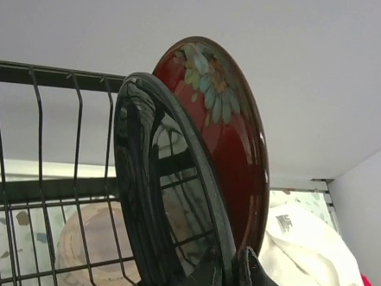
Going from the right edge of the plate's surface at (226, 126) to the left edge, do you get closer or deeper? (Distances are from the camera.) deeper
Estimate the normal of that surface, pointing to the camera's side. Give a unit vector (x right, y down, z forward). (-0.86, -0.05, -0.50)
